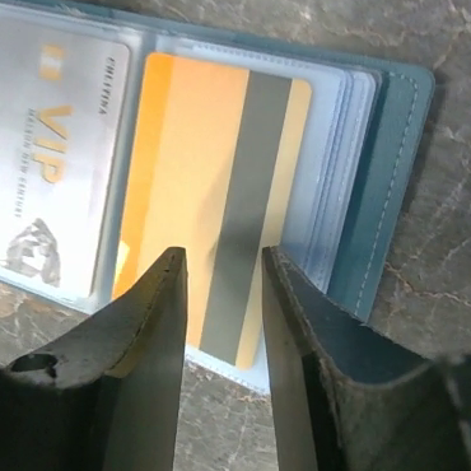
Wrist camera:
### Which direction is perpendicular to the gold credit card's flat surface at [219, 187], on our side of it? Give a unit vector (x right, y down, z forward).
(-0.35, 0.23, -0.91)

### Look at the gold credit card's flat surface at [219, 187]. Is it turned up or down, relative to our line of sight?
down

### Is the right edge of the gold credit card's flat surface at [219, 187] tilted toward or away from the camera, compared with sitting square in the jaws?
toward

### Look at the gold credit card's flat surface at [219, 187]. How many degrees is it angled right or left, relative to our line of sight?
left by 22 deg

